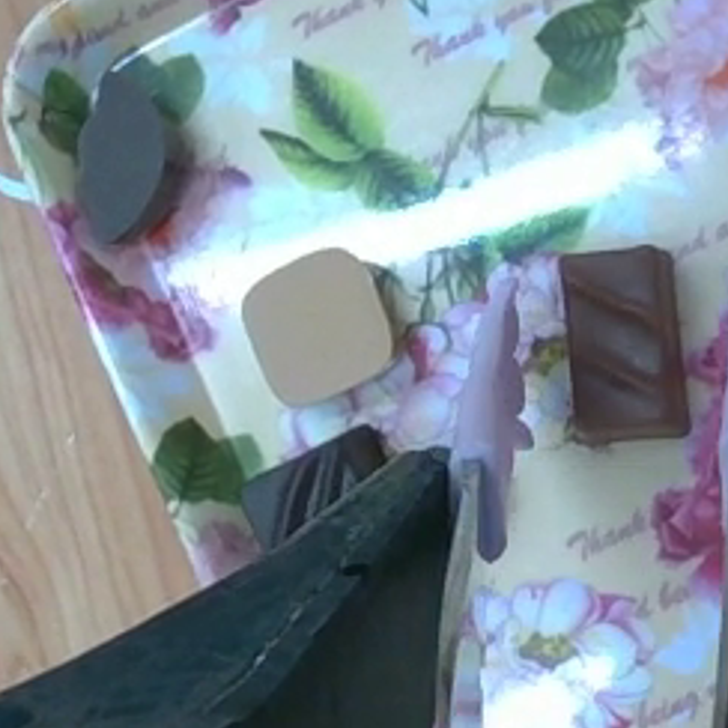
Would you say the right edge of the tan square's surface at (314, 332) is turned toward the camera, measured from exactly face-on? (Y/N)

Y

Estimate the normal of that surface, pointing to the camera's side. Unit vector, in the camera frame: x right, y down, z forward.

(-0.32, -0.04, -0.95)

